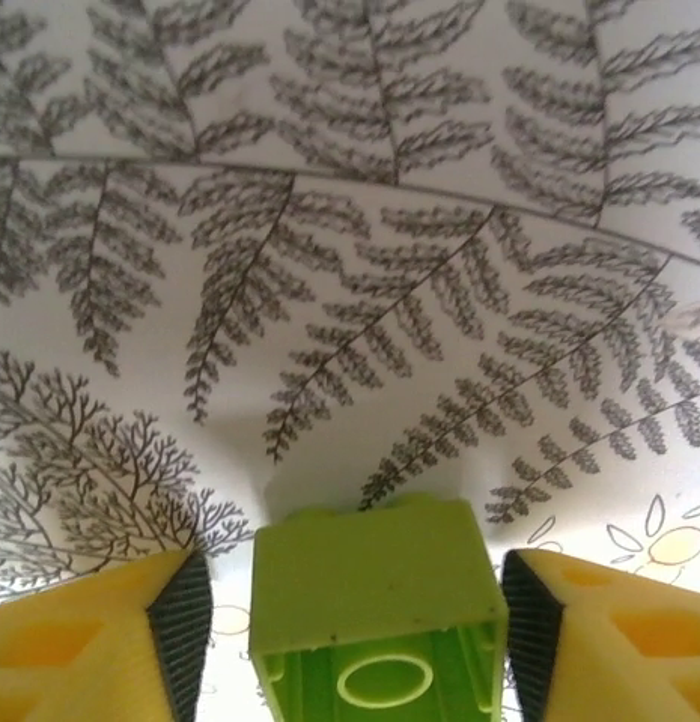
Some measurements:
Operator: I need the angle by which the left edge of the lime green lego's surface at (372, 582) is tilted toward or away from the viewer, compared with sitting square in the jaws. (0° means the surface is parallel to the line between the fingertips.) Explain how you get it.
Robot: Normal (right, down, forward): (-0.06, -0.83, -0.55)
Line between the fingertips: (1.00, -0.02, 0.00)
Result: Away by 3 deg.
